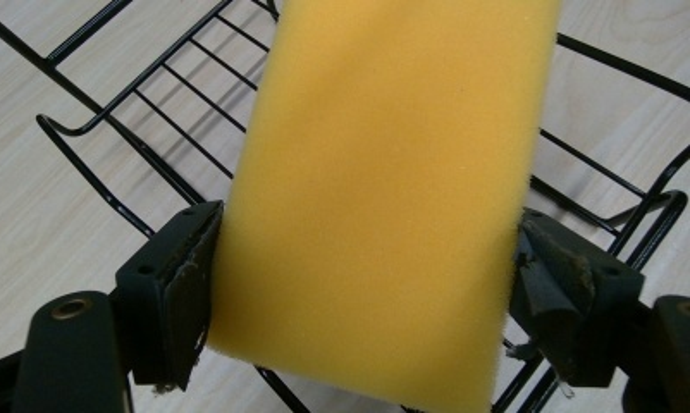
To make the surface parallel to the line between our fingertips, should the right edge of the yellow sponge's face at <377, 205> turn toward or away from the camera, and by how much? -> Turn it away from the camera by 5 degrees.
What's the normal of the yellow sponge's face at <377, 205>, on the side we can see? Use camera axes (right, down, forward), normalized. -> [-0.03, -0.10, -0.99]
